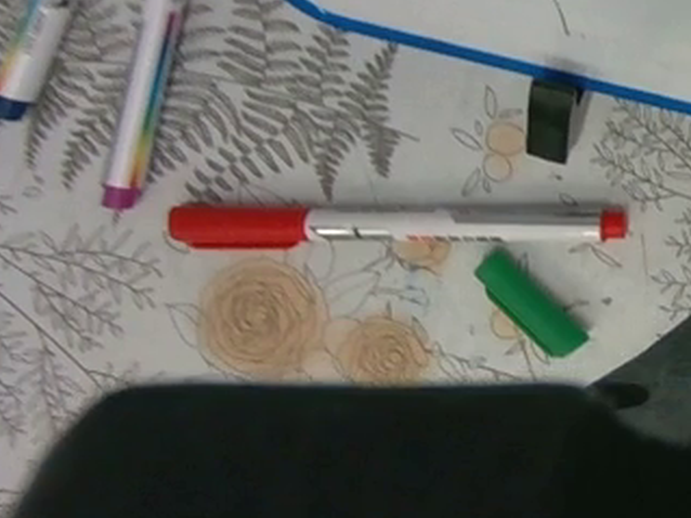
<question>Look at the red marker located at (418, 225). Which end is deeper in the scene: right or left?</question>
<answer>The left end.</answer>
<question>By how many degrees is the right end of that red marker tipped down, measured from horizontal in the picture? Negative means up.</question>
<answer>0</answer>
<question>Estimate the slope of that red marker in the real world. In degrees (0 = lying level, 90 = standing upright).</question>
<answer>0 degrees.</answer>
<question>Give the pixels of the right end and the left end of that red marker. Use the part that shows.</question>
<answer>(627, 224) and (169, 226)</answer>
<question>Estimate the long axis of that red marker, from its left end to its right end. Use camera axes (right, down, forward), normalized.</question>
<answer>x=0.91, y=0.03, z=-0.41</answer>
